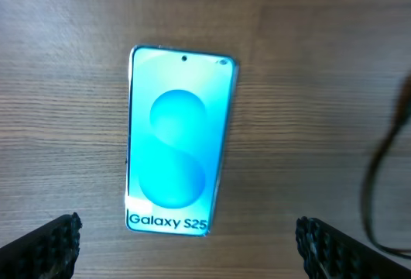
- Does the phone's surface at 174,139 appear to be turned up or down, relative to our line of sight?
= down
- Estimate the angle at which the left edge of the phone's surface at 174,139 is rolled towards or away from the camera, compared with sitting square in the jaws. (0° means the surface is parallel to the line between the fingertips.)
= towards by 2°
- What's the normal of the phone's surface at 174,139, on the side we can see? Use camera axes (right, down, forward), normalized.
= x=0.07, y=0.33, z=-0.94
